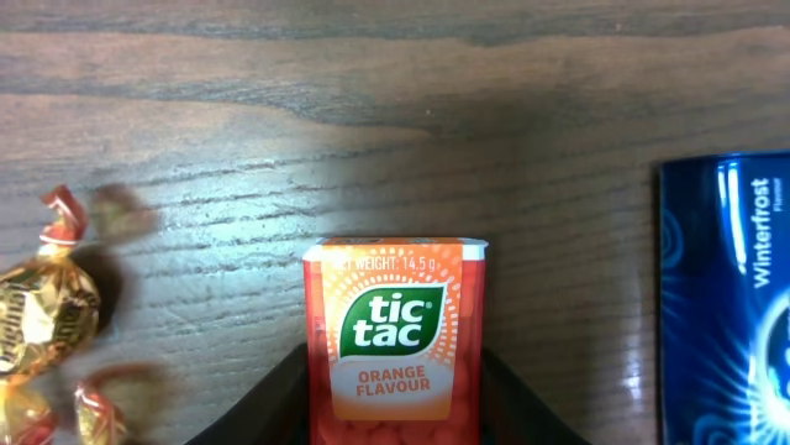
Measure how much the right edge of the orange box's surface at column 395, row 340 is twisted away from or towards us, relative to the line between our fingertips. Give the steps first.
Normal (right, down, forward): [0.09, 0.04, -1.00]
Line between the fingertips: [1.00, 0.01, -0.04]
Result: away by 7°
